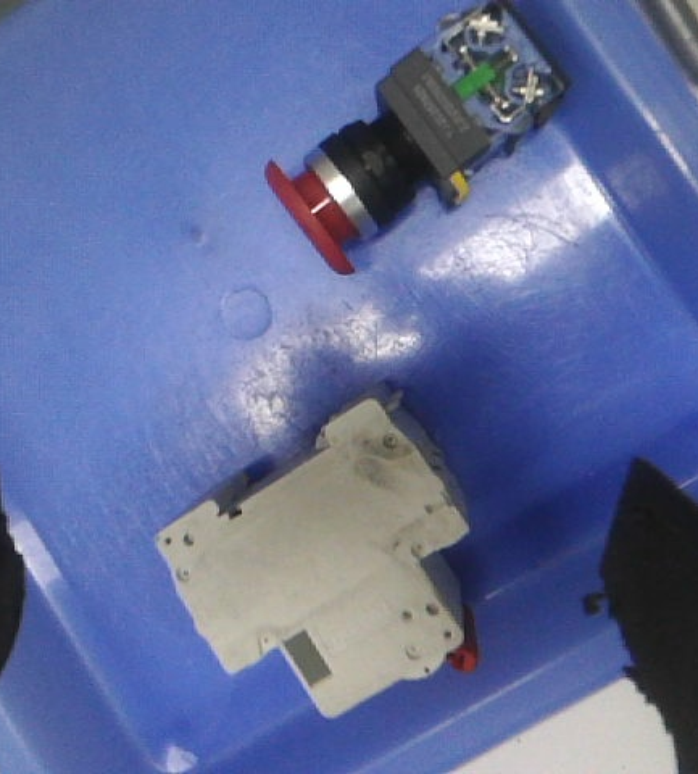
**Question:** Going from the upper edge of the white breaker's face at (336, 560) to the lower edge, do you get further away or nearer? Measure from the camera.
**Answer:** further away

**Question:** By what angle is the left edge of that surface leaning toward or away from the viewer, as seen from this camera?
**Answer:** 7° away

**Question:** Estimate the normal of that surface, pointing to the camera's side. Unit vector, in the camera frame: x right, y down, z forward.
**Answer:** (-0.10, 0.12, -0.99)

